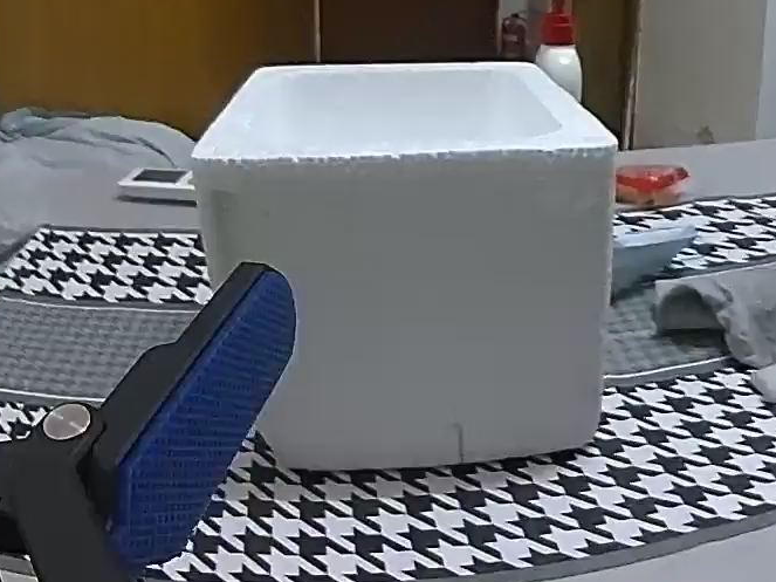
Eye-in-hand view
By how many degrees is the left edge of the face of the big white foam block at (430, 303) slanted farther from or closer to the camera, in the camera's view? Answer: closer by 5 degrees
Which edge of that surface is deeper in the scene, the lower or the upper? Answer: lower
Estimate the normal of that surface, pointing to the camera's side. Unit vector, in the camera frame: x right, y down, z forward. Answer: x=0.02, y=0.48, z=-0.87
